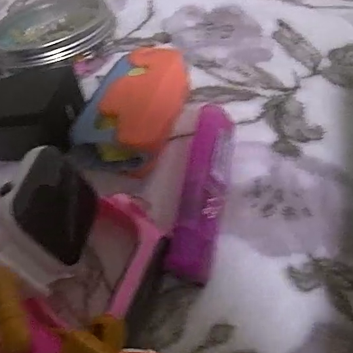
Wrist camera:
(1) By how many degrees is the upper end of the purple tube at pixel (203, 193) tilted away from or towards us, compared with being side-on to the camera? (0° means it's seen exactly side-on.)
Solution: 38 degrees away from us.
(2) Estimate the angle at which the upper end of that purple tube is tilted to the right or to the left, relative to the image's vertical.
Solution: 11 degrees to the right.
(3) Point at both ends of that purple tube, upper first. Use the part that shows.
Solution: (219, 105) and (186, 282)
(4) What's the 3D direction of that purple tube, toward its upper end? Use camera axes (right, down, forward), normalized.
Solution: (0.18, -0.77, 0.61)
